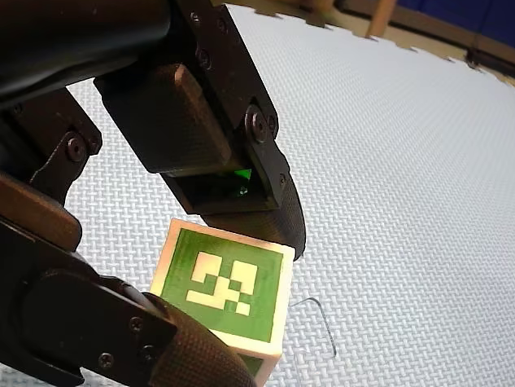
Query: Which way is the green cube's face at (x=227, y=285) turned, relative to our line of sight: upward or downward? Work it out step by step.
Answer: Normal (right, down, forward): [0.07, -0.44, -0.89]
Result: up
